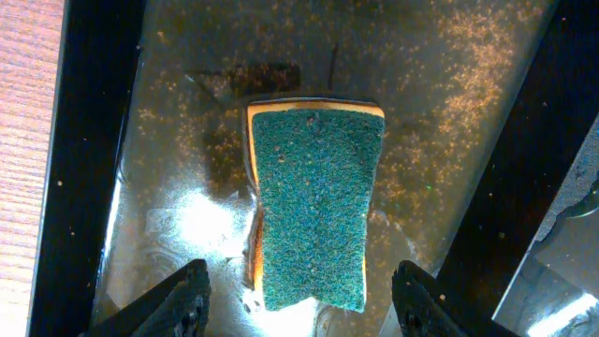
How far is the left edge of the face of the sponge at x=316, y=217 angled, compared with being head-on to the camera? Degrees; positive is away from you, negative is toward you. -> -7
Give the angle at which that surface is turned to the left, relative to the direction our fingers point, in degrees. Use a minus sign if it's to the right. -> -4
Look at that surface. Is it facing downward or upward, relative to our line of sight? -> down
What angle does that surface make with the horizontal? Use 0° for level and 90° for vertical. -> 4 degrees
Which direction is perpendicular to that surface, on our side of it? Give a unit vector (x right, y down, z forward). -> [0.05, 0.25, -0.97]
